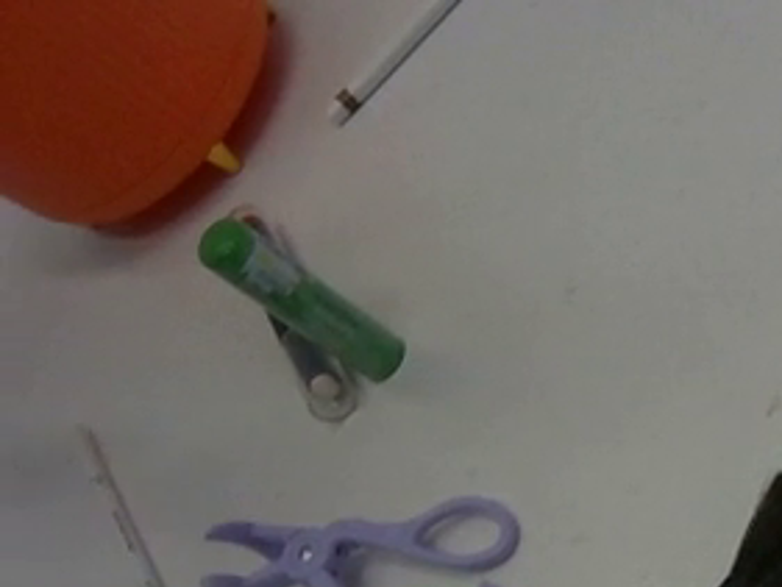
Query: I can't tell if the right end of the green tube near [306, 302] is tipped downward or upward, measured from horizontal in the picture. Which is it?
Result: down
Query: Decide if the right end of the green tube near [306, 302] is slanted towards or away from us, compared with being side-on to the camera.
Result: away
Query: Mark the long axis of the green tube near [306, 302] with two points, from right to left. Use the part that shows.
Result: [396, 369] and [206, 229]
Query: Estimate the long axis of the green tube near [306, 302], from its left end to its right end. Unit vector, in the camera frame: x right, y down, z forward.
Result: x=0.65, y=0.54, z=0.53
